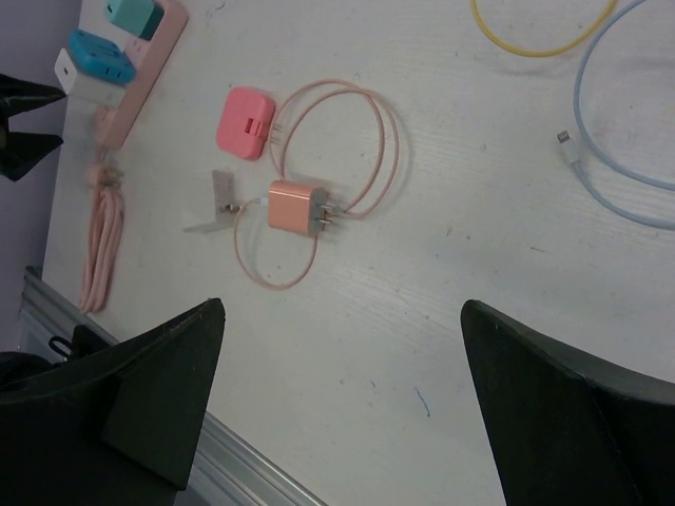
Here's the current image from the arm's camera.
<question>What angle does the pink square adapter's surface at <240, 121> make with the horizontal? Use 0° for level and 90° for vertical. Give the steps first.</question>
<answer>Normal (right, down, forward): [-0.53, 0.00, -0.85]
Up: [-0.55, -0.01, -0.84]
Result: 2 deg</answer>
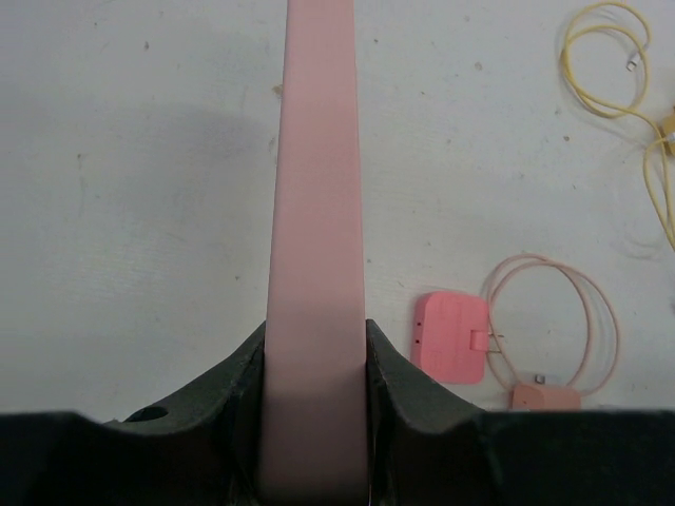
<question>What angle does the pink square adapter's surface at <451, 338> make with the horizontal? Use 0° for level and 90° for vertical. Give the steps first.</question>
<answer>Normal (right, down, forward): [0.30, -0.15, -0.94]
Up: [0.28, -0.16, -0.95]
Result: 1 deg</answer>
